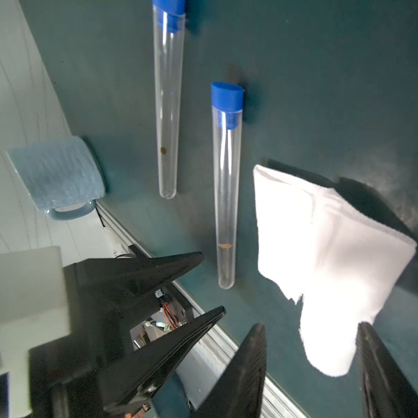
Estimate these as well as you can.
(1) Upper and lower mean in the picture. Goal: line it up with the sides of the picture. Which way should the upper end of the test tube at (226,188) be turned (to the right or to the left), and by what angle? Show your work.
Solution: Ends: upper (228,83); lower (225,289)
Result: turn it 1° to the left
